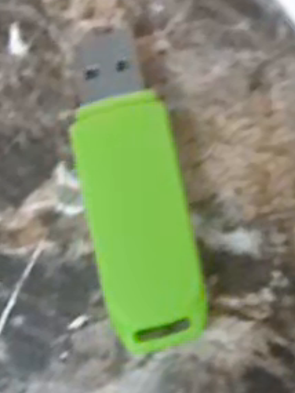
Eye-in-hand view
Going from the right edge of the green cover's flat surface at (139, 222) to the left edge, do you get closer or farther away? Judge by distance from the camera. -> Farther away.
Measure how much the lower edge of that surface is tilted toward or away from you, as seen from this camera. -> Toward by 1°.
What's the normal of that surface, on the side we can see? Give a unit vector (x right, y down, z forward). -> x=-0.15, y=-0.05, z=-0.99
